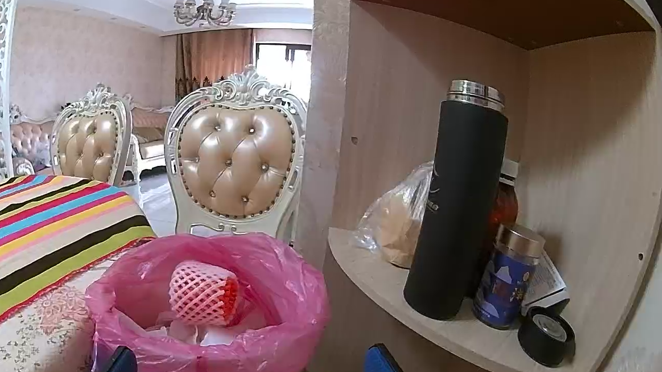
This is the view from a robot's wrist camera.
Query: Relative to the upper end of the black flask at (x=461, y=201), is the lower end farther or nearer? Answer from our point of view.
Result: farther
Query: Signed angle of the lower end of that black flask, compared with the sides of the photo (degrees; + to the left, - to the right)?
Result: 13
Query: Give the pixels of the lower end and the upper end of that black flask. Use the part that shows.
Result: (x=426, y=316) and (x=478, y=83)
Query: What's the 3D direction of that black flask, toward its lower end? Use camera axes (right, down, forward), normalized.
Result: x=-0.14, y=0.97, z=0.18
